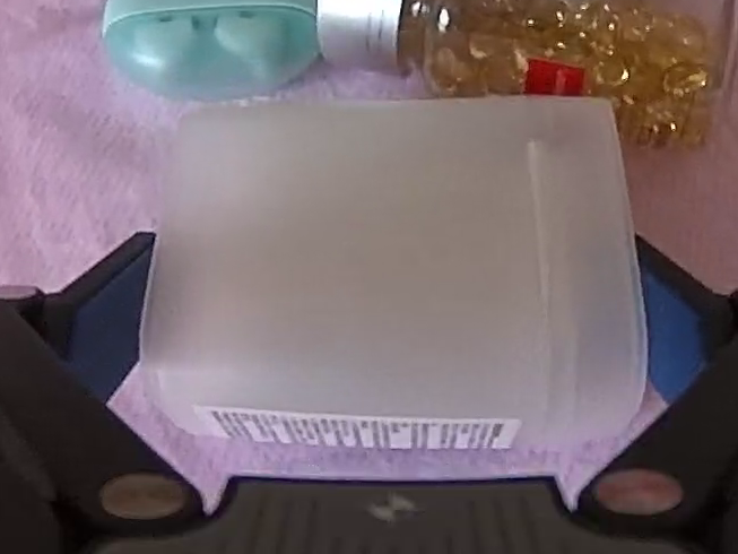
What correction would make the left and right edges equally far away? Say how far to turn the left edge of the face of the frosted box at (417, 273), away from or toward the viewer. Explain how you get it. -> Normal (right, down, forward): [-0.06, -0.41, -0.91]
Result: Turn it 1° toward the viewer.
